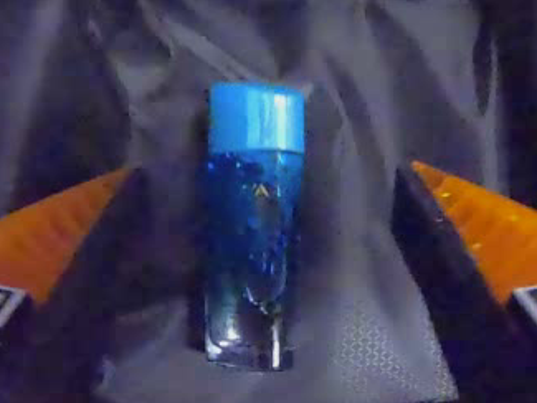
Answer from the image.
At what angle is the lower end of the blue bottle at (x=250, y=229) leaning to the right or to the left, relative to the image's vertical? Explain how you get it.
Ends: lower (x=244, y=370); upper (x=256, y=84)
Result: 2 deg left.
